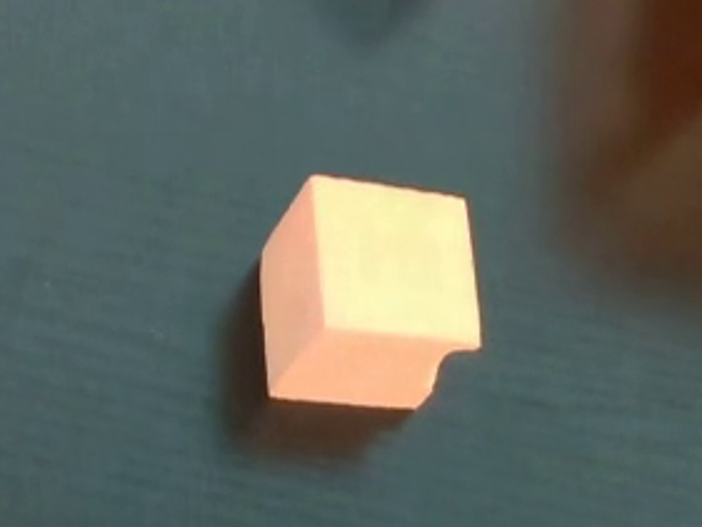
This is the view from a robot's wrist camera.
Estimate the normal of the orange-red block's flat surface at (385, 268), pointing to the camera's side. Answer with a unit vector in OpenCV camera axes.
[0.36, -0.48, -0.80]
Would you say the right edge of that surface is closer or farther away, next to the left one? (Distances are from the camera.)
Farther away.
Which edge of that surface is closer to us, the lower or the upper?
Lower.
